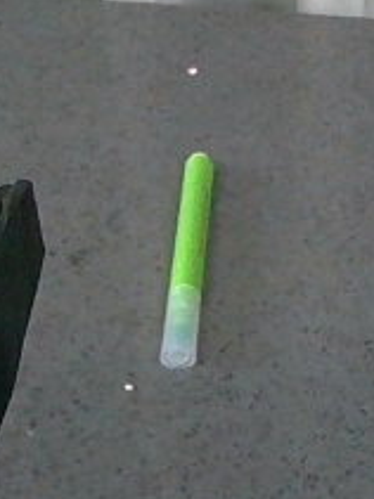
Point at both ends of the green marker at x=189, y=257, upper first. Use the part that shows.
x=200, y=152 and x=177, y=368

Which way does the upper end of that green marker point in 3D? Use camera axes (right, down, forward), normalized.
x=0.07, y=-0.72, z=0.69

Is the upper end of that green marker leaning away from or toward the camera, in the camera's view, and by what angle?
away by 44 degrees

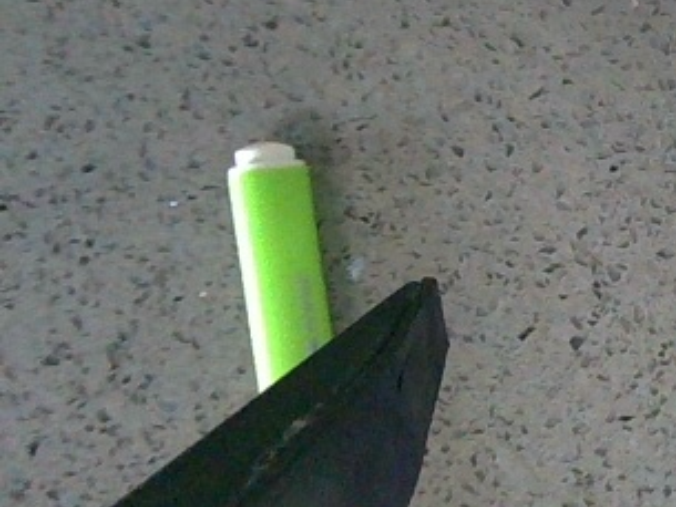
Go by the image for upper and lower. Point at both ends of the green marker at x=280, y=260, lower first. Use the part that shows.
x=296, y=381 and x=264, y=142

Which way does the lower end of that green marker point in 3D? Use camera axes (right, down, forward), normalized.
x=0.15, y=0.99, z=-0.03

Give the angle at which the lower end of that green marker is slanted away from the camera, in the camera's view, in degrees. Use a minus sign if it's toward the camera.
-2

